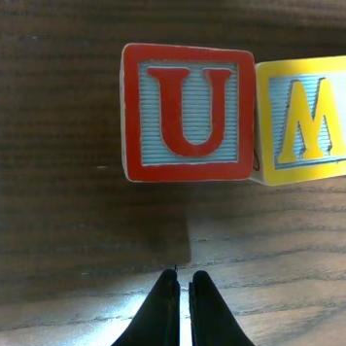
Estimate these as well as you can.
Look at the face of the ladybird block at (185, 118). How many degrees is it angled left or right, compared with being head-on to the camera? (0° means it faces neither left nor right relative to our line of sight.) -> right by 12 degrees
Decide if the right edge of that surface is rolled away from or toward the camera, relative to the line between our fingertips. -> away from the camera
